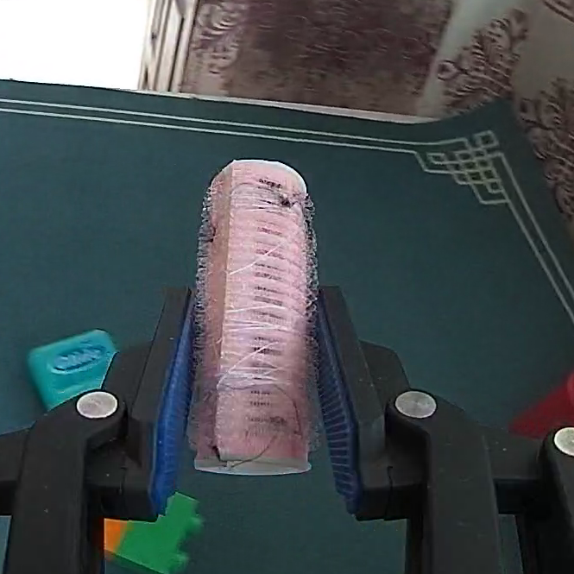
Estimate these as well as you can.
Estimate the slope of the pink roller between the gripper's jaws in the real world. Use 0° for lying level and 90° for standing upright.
21°
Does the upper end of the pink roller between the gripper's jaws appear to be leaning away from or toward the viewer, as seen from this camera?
Away
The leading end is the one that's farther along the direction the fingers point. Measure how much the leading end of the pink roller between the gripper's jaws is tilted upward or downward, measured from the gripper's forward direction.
45° up
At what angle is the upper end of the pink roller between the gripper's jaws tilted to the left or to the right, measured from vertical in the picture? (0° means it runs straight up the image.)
2° right
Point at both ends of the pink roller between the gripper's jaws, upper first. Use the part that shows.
column 259, row 161 and column 249, row 474
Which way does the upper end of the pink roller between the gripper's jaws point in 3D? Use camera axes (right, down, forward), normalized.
(0.01, -0.96, 0.29)
